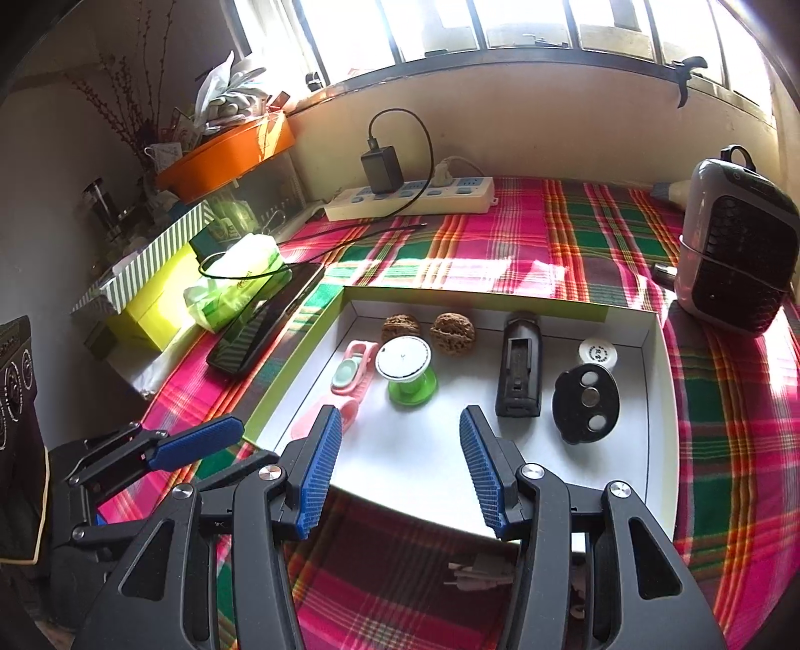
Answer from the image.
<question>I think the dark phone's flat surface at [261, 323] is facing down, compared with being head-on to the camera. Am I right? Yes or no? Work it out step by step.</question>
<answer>Normal (right, down, forward): x=-0.30, y=-0.67, z=-0.68
Result: no</answer>
